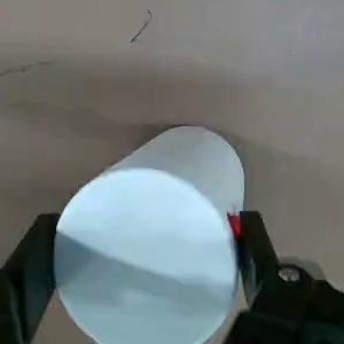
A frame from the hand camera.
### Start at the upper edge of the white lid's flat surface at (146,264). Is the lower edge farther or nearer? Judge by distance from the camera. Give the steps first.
Normal (right, down, forward): (-0.11, 0.26, -0.96)
Result: Farther.

